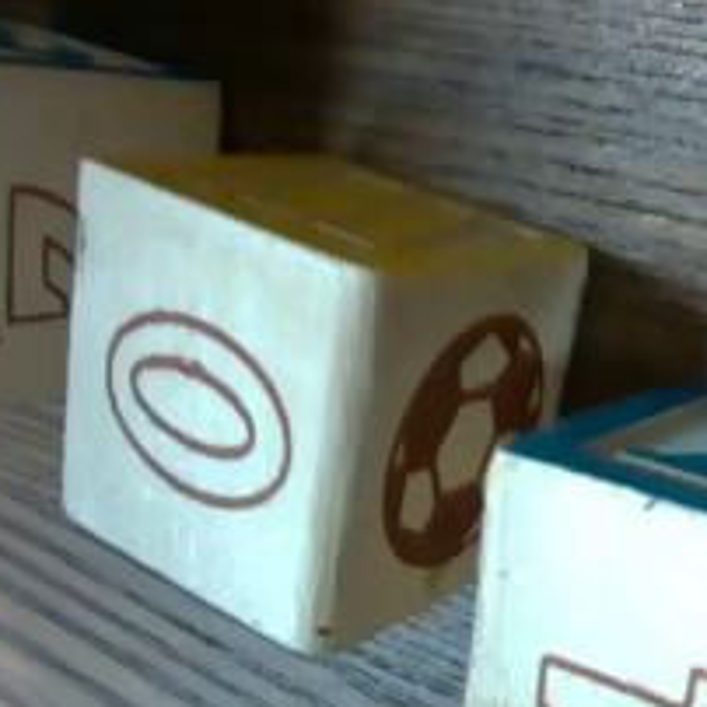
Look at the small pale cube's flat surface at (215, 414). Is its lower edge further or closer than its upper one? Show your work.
Normal (right, down, forward): [-0.65, 0.14, -0.75]
Result: further
